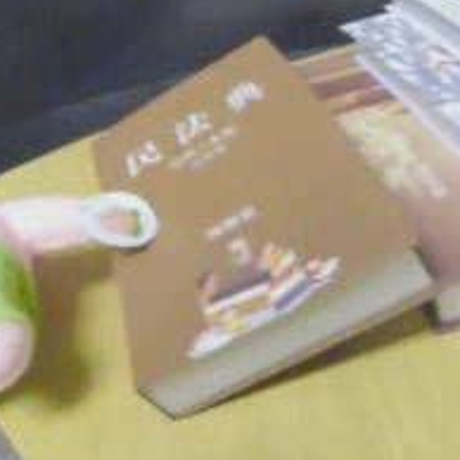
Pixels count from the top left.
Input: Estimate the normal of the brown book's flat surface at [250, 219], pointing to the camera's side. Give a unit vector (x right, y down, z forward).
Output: (-0.52, -0.60, -0.61)
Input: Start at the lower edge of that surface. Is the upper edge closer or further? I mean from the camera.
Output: Further
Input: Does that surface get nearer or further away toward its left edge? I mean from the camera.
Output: Further away
